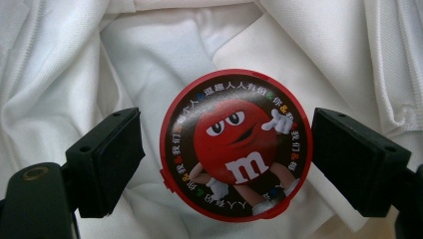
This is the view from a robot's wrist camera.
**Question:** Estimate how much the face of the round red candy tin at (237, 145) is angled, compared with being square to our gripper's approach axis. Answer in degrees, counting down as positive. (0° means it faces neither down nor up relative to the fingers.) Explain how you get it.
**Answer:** Normal (right, down, forward): (-0.01, -0.04, -1.00)
Fingers: (0.00, -0.30, 0.95)
Result: -20

